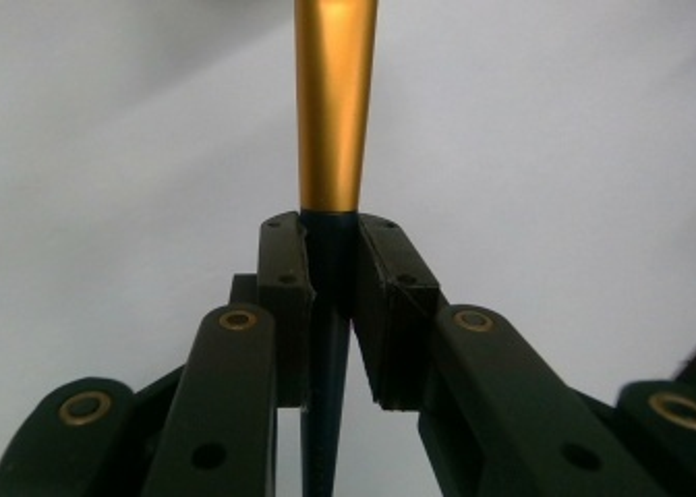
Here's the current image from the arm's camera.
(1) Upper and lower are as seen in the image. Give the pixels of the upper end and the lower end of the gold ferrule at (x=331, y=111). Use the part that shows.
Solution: (x=334, y=0) and (x=329, y=210)
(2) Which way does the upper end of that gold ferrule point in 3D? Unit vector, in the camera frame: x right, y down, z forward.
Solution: x=0.04, y=-0.94, z=-0.35
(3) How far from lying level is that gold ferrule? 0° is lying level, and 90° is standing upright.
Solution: 22°
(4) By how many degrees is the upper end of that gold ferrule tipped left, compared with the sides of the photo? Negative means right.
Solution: -1
